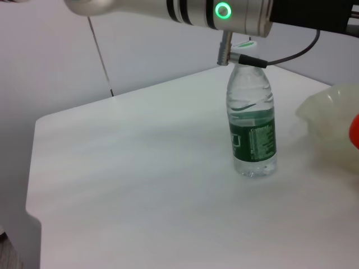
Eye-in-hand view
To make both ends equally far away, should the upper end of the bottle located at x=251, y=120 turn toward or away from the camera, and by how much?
turn it 22 deg away from the camera
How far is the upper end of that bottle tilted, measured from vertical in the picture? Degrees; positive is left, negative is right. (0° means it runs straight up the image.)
5
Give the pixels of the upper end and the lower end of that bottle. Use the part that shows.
x=246, y=62 and x=257, y=177
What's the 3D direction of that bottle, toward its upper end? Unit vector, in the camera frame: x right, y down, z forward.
(-0.17, -0.91, -0.37)
